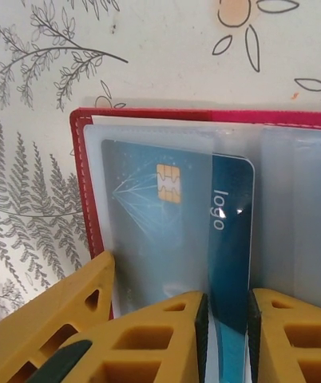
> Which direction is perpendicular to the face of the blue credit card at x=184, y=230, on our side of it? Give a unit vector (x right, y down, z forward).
x=-0.67, y=0.26, z=-0.70
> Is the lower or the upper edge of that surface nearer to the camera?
upper
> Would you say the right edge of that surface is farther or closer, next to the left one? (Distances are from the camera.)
closer
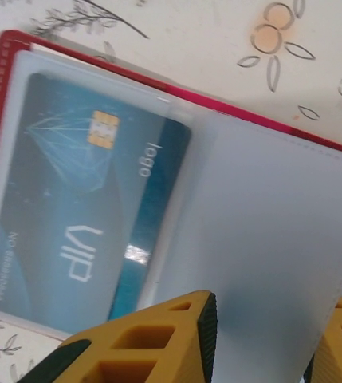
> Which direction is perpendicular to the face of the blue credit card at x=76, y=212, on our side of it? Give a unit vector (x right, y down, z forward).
x=-0.37, y=0.14, z=-0.92
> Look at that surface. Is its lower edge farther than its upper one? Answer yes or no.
yes
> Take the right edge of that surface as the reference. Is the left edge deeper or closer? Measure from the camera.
deeper
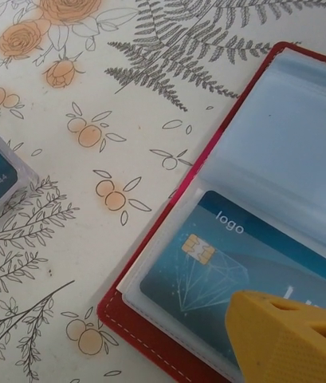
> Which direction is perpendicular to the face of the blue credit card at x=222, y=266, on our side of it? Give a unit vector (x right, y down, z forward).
x=0.11, y=-0.36, z=-0.93
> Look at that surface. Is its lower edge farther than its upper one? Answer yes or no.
no
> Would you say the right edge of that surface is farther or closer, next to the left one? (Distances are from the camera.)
farther
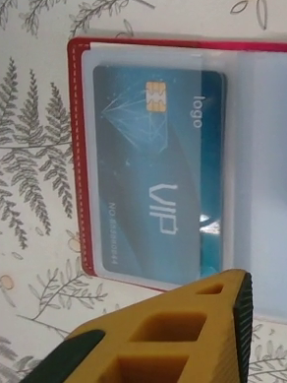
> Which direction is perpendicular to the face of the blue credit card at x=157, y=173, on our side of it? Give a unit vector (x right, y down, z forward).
x=-0.57, y=0.27, z=-0.77
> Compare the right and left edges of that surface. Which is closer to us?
right
